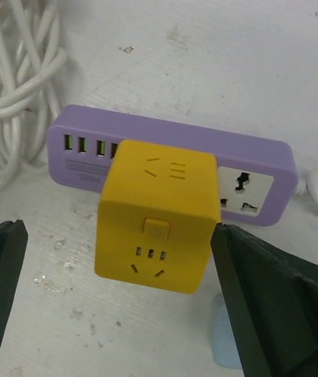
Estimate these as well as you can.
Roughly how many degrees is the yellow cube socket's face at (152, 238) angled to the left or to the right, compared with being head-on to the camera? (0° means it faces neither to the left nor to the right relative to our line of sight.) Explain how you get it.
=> Normal (right, down, forward): (-0.07, 0.51, -0.86)
Result: 6° left.
